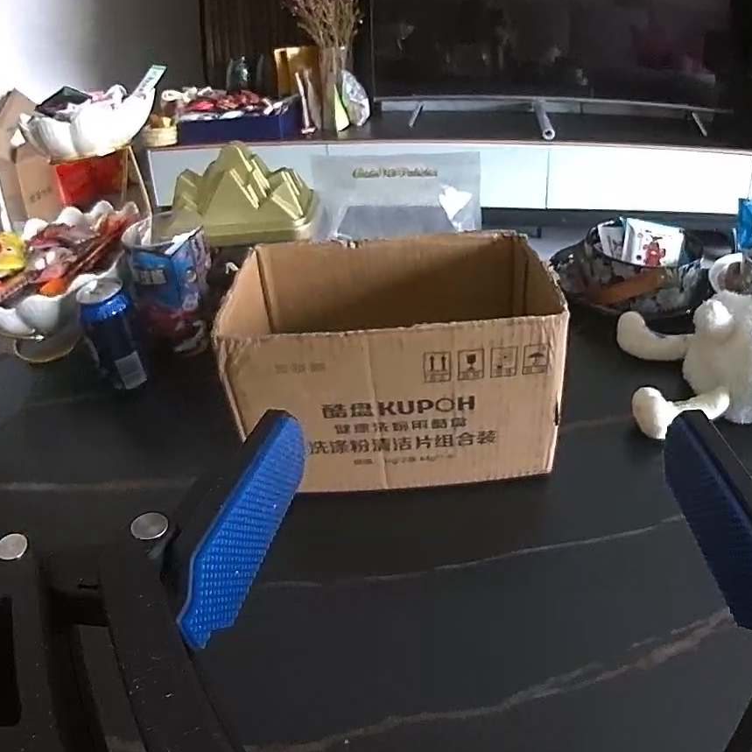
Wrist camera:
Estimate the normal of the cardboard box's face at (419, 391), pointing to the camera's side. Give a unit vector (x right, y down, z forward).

[-0.01, 0.61, -0.79]

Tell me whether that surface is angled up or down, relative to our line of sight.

down

